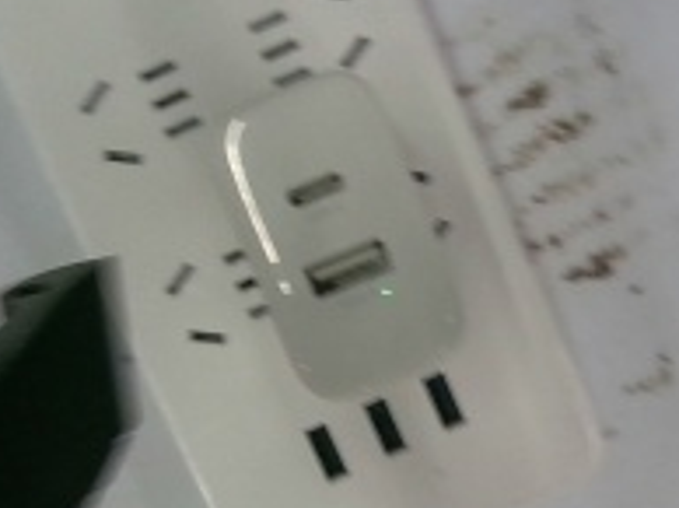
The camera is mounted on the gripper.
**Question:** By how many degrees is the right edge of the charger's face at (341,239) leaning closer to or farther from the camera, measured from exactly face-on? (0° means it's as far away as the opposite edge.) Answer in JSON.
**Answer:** {"direction": "closer", "degrees": 1}

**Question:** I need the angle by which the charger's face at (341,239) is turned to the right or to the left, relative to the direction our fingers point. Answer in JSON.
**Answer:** {"direction": "right", "degrees": 1}

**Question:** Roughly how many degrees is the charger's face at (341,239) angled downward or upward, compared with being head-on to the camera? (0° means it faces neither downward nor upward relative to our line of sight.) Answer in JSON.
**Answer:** {"direction": "down", "degrees": 2}

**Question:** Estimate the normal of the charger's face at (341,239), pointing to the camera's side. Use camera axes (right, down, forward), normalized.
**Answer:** [-0.03, 0.05, -1.00]

